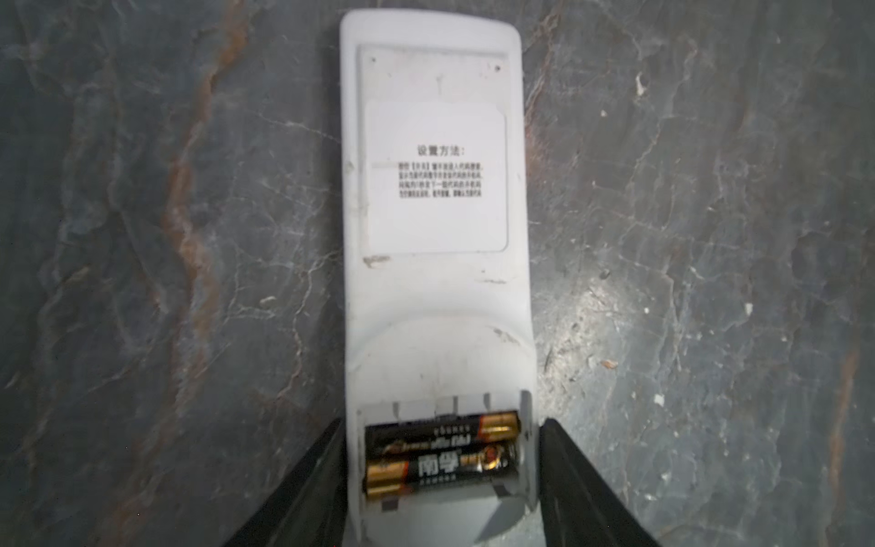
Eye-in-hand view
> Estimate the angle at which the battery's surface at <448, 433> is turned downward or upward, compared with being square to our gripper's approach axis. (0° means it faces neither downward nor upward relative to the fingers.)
31 degrees upward
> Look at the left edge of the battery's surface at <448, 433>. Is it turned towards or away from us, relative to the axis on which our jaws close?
towards us
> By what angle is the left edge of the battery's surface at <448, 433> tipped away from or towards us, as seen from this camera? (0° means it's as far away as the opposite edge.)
13 degrees towards us
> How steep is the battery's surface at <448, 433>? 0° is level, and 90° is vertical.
2 degrees
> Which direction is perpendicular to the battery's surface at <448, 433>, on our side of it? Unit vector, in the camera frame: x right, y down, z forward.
x=0.17, y=-0.05, z=-0.98
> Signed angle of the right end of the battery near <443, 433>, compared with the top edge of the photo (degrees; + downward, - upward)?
-7
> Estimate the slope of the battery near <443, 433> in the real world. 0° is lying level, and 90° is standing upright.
0 degrees
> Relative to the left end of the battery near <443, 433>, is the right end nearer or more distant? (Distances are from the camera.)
more distant
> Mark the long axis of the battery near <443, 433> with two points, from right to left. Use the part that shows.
<519, 424> and <365, 443>
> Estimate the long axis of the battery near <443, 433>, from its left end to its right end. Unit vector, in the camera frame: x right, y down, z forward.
x=0.98, y=-0.02, z=0.18
